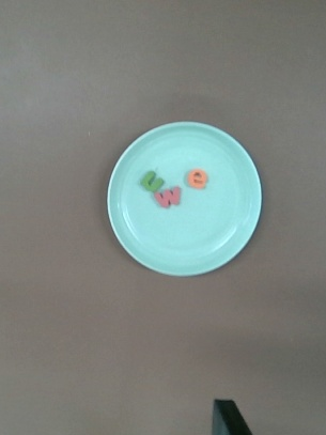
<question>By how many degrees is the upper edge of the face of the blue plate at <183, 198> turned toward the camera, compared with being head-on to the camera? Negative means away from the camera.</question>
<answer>5</answer>
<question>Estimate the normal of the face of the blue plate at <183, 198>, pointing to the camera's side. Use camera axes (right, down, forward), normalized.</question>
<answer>x=-0.03, y=0.14, z=-0.99</answer>
